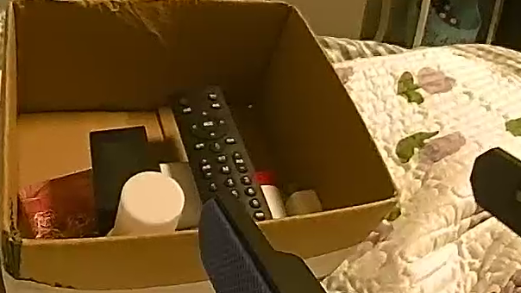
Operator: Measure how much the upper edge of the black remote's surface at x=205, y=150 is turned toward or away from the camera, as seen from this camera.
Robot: 39 degrees away.
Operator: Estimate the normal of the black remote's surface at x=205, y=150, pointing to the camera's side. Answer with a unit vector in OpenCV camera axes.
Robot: (0.16, -0.63, -0.76)
